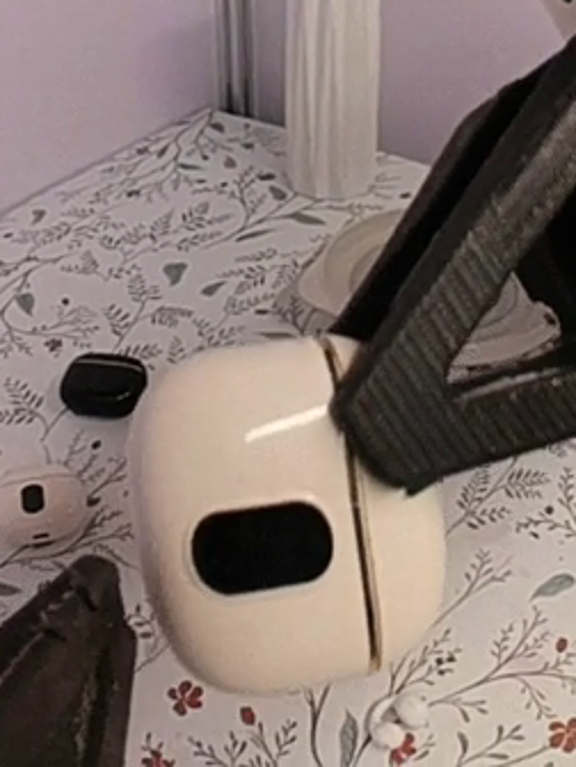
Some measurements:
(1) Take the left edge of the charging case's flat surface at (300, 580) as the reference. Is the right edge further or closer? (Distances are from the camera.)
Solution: Further
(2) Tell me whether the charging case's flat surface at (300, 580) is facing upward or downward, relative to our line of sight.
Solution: Down
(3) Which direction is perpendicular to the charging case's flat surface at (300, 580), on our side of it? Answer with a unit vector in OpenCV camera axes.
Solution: [0.12, 0.13, -0.98]
